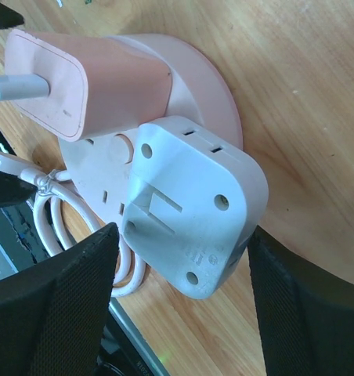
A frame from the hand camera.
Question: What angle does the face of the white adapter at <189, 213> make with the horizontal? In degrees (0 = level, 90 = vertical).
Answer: 3 deg

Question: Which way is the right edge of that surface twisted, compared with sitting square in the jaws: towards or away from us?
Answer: towards

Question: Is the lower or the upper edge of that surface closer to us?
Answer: upper

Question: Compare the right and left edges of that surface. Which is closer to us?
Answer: right

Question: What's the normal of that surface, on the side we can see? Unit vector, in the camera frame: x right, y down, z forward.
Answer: [-0.64, 0.31, -0.70]

